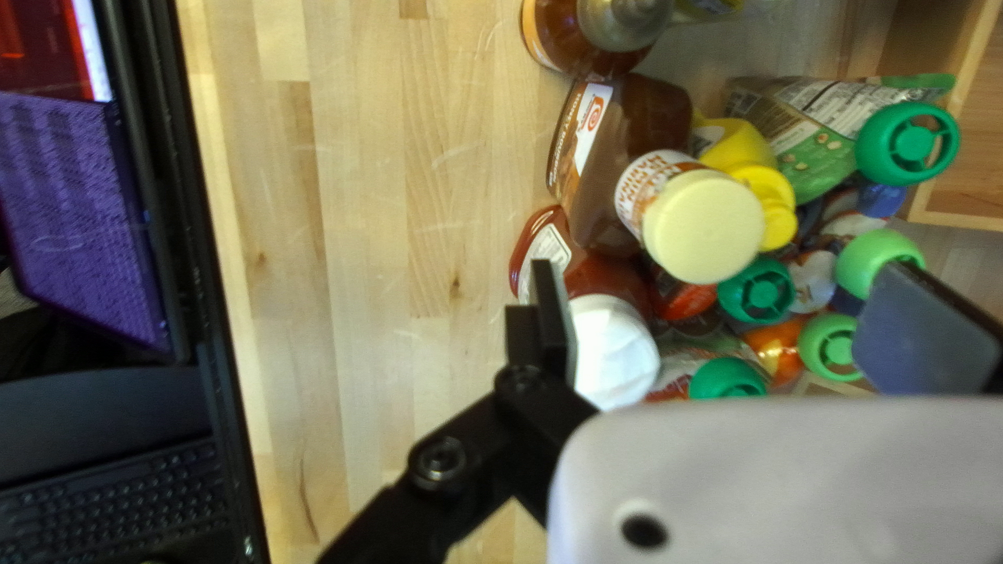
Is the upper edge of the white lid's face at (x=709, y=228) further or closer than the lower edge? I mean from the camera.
Closer

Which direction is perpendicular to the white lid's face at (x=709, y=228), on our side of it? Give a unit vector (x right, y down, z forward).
[-0.09, 0.35, -0.93]

